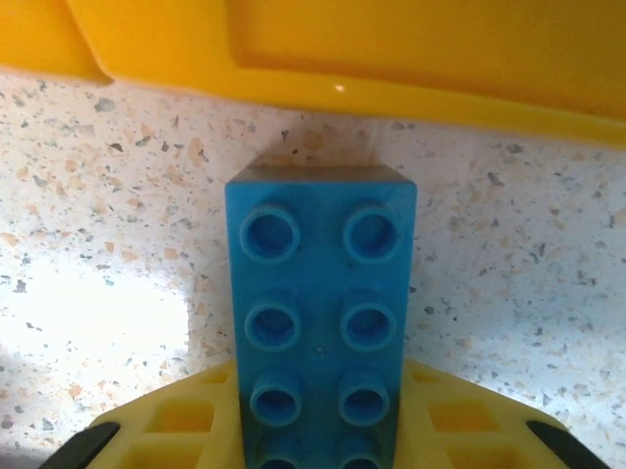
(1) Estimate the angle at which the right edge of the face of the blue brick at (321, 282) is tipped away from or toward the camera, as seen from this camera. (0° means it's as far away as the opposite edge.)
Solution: away by 2 degrees
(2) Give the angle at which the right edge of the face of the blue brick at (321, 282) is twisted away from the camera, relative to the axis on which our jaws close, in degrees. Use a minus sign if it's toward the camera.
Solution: 1
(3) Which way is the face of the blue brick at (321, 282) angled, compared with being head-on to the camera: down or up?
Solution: down
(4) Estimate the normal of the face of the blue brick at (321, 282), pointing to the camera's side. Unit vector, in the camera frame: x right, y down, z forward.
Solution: x=0.01, y=0.29, z=-0.96
